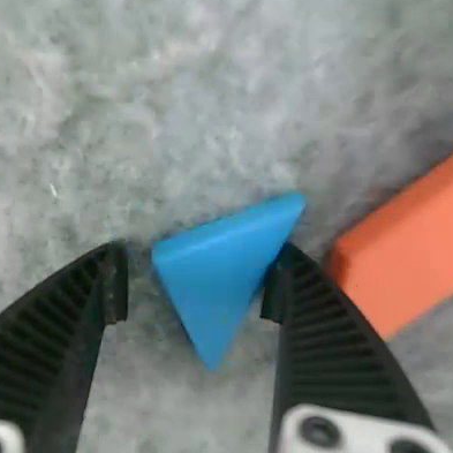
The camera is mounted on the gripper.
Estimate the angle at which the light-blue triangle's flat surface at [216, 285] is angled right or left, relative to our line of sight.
right by 17 degrees
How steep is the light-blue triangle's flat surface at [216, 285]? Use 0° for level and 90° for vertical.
5 degrees
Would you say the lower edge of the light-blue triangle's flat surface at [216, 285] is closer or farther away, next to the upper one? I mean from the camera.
farther away
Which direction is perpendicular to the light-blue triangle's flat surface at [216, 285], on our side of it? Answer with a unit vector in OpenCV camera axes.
x=0.27, y=0.47, z=-0.84
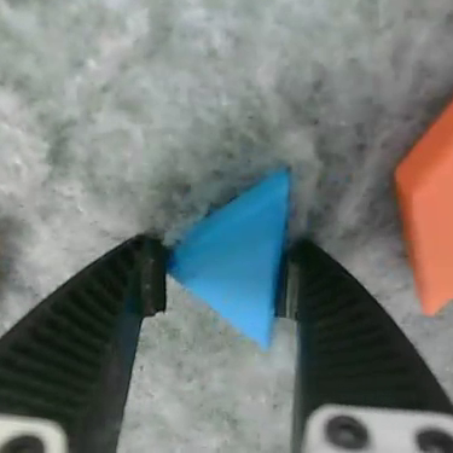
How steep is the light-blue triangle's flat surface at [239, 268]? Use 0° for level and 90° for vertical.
16 degrees
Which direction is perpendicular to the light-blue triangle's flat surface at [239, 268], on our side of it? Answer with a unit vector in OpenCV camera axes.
x=-0.26, y=0.48, z=-0.84
